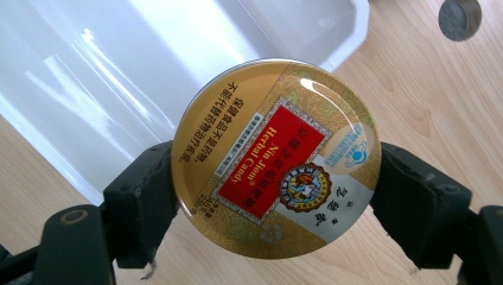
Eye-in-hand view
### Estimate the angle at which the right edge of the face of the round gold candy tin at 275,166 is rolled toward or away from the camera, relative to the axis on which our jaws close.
0 deg

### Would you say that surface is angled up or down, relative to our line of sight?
down

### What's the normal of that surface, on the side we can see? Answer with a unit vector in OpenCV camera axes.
(0.01, 0.21, -0.98)

